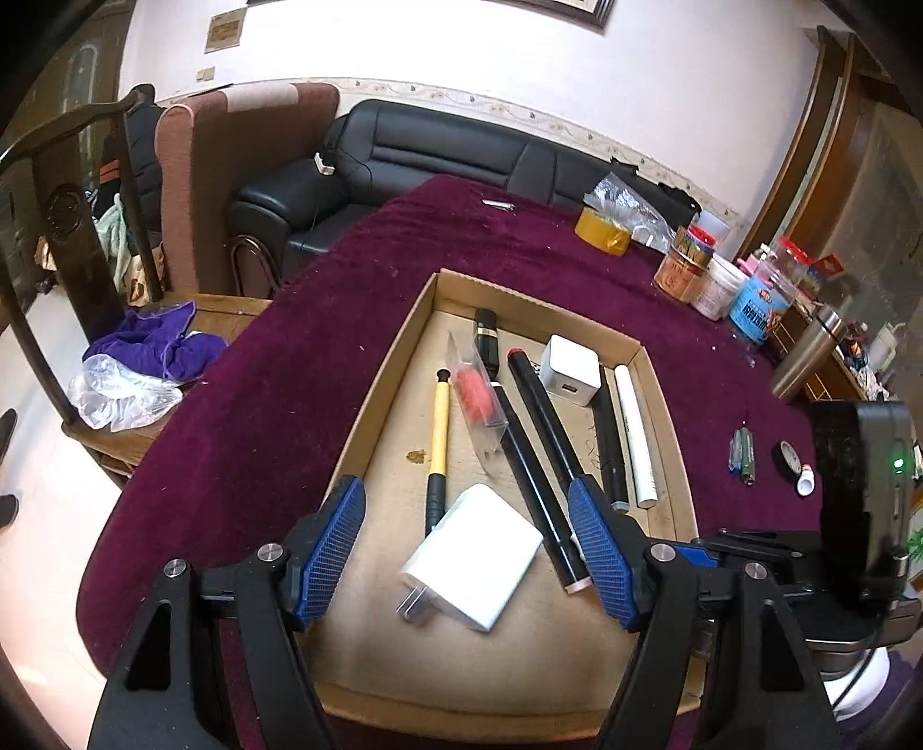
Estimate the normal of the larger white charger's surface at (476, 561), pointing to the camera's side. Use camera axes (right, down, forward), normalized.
x=0.34, y=-0.63, z=-0.70

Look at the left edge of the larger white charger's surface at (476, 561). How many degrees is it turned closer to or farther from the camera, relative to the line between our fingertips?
19° closer

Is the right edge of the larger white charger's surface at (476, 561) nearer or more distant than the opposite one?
more distant

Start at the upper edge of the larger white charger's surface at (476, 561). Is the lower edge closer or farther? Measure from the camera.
closer

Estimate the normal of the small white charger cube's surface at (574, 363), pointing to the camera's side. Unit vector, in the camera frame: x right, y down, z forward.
x=0.26, y=-0.65, z=-0.71

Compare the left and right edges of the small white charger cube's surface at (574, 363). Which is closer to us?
left

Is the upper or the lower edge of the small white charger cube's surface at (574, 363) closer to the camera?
lower

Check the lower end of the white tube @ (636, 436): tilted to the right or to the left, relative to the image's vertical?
right

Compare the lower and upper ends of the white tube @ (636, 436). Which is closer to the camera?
lower

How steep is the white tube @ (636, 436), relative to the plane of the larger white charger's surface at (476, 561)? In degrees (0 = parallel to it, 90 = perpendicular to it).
2°

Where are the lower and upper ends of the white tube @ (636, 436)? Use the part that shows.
(648, 508) and (619, 365)

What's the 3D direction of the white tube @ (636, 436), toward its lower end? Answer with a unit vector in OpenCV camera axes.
x=-0.15, y=0.67, z=-0.73

